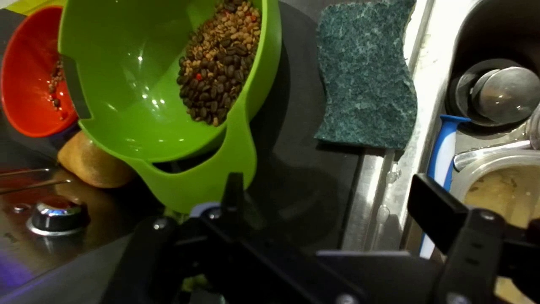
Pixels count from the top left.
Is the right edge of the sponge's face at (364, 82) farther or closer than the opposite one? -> closer
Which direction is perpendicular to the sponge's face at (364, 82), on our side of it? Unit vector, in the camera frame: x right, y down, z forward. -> (-0.45, -0.01, -0.89)
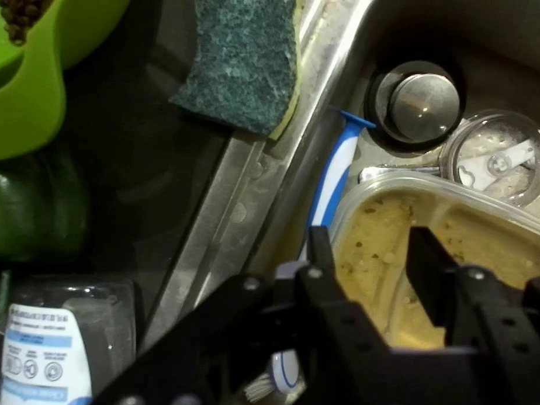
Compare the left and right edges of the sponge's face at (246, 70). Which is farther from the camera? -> left
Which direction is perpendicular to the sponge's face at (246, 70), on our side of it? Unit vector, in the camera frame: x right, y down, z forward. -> (-0.30, 0.01, -0.95)
